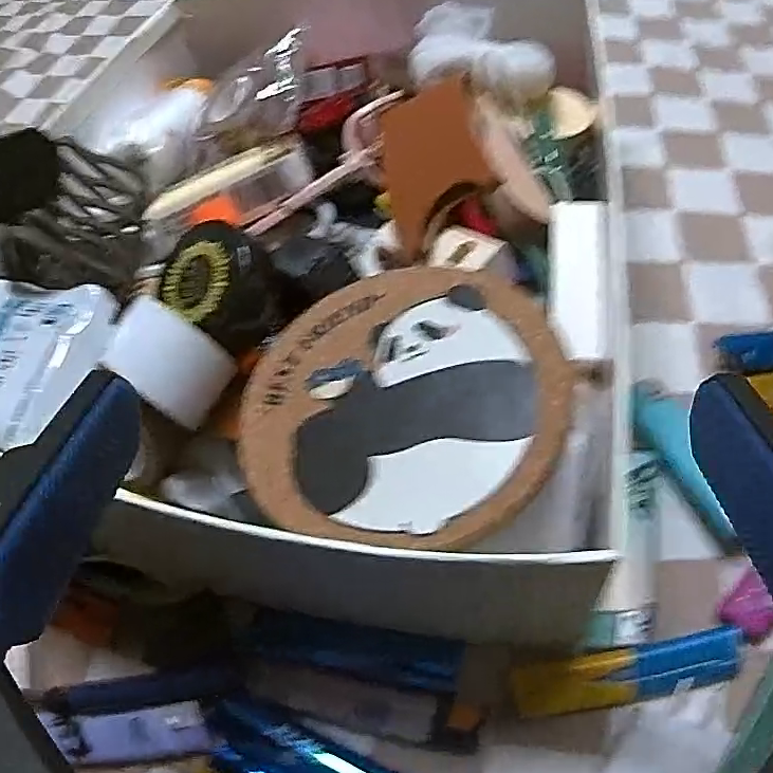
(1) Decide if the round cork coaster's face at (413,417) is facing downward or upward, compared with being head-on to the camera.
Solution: Upward.
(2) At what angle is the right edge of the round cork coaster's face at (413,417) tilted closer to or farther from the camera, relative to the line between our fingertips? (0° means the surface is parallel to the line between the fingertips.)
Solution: 16 deg closer to the camera.
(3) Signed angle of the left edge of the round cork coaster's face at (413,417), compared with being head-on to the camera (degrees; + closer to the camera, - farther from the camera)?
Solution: -18
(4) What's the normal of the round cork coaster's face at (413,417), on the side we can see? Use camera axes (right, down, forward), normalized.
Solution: x=-0.30, y=-0.51, z=-0.81
